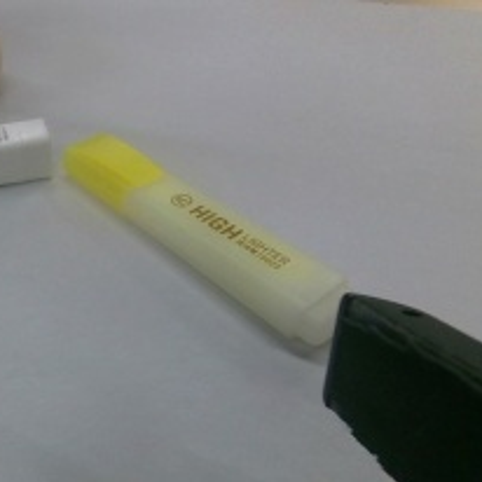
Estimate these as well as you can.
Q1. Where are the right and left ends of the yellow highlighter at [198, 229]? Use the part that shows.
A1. [340, 327] and [70, 141]

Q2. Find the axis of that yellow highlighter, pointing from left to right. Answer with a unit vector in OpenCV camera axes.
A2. (0.74, 0.53, -0.42)

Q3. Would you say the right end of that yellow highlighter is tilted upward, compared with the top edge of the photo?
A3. No

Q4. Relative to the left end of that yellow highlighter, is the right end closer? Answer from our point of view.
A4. Yes

